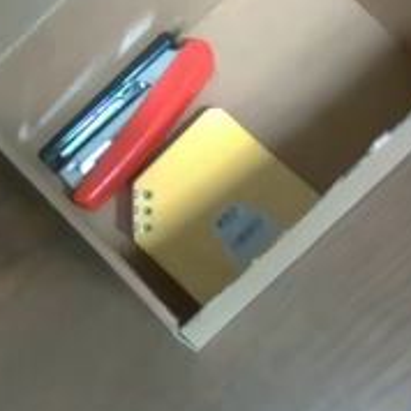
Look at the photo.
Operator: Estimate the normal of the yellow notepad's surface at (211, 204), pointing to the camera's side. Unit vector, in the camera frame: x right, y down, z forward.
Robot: [-0.04, -0.28, -0.96]
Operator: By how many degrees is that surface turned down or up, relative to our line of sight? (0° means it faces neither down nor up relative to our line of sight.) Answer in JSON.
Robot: {"direction": "up", "degrees": 16}
